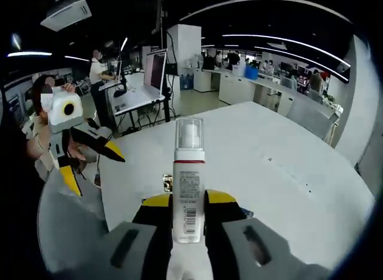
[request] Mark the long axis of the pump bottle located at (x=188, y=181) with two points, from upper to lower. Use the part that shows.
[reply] (x=190, y=118) and (x=186, y=243)
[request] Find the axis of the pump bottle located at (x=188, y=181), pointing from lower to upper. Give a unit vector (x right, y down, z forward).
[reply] x=0.03, y=-0.98, z=0.19
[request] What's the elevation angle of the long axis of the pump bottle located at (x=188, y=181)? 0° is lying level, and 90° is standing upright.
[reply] 42 deg
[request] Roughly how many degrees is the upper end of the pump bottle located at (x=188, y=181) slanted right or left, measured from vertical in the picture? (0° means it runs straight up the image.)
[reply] right by 2 deg
